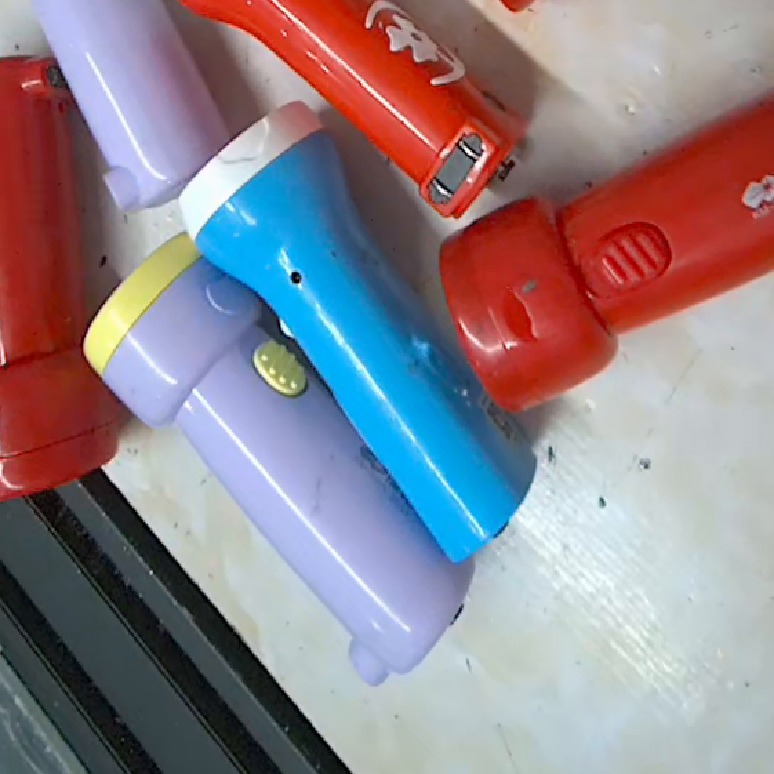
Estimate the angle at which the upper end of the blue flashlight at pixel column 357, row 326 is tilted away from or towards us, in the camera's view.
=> towards by 4 deg
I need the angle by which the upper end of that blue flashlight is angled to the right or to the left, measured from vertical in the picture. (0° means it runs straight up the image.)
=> left by 36 deg
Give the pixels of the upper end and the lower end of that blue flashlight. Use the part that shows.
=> column 226, row 145 and column 502, row 527
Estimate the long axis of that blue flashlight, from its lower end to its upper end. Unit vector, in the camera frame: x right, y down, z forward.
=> x=-0.64, y=-0.76, z=-0.12
